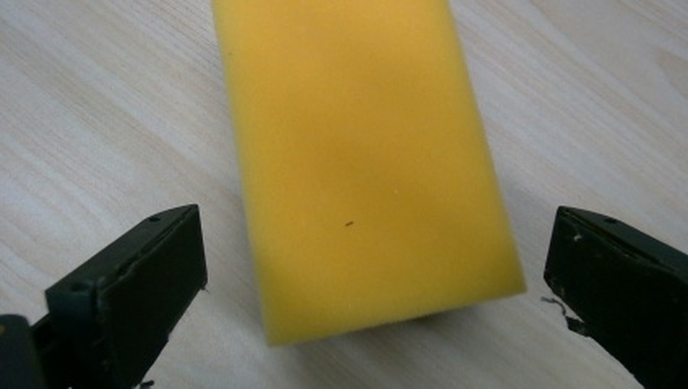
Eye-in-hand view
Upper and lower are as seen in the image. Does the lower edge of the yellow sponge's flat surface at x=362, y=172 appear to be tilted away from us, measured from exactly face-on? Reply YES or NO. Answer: NO
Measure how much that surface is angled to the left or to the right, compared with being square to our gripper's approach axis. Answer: 1 deg to the right
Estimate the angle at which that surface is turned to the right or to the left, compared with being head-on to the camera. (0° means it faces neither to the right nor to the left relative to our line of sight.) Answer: 5 deg to the right
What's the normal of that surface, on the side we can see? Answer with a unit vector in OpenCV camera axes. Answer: (0.03, -0.16, -0.99)
